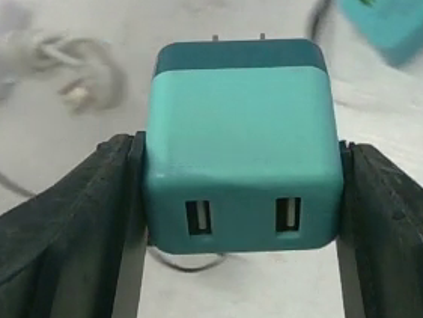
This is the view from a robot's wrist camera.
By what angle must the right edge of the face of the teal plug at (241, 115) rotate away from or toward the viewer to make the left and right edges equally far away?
Turn it away from the viewer by 3°
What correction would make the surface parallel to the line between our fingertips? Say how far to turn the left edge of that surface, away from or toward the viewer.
Turn it toward the viewer by 1°
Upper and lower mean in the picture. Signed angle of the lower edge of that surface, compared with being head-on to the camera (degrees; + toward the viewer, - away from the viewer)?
45
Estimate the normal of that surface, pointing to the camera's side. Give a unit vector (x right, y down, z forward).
(-0.07, -0.66, -0.75)
